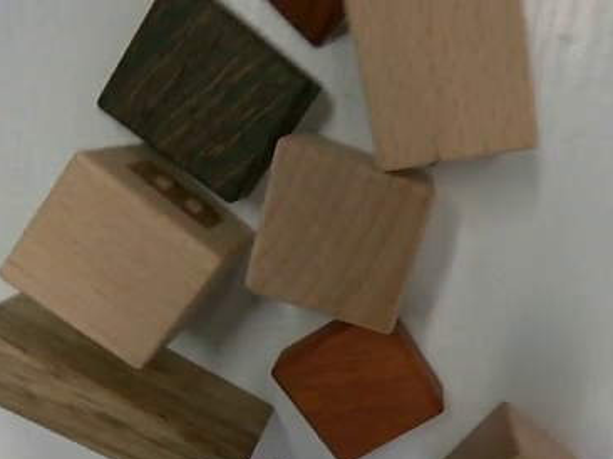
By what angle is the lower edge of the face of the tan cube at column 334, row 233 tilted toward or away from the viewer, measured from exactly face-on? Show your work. Normal (right, down, forward): [-0.16, 0.17, -0.97]
Result: Away from the viewer by 10°
